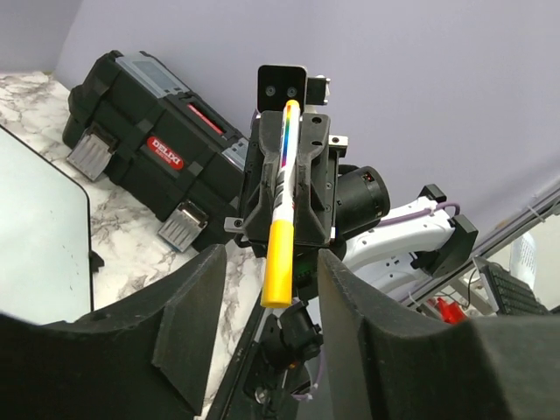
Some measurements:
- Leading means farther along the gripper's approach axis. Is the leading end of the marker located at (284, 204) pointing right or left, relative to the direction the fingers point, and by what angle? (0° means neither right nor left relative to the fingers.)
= right by 4 degrees
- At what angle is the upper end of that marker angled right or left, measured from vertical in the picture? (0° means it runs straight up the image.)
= right by 5 degrees
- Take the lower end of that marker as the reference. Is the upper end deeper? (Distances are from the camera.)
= yes
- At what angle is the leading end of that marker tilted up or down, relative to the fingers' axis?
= up by 1 degree
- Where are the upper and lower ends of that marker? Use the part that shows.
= (292, 100) and (275, 308)
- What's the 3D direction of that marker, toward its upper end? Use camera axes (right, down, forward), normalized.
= (0.07, -0.77, 0.64)
